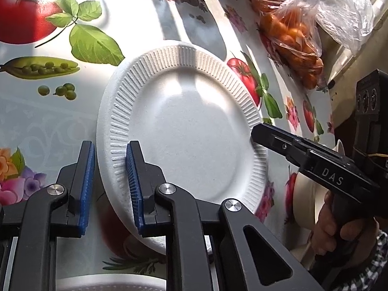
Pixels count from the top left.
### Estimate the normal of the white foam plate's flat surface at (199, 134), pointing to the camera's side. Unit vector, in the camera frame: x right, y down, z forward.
[0.64, -0.15, -0.76]

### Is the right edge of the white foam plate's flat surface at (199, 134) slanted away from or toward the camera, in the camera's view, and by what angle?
42° away

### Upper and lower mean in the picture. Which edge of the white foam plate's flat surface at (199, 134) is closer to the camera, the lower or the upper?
lower

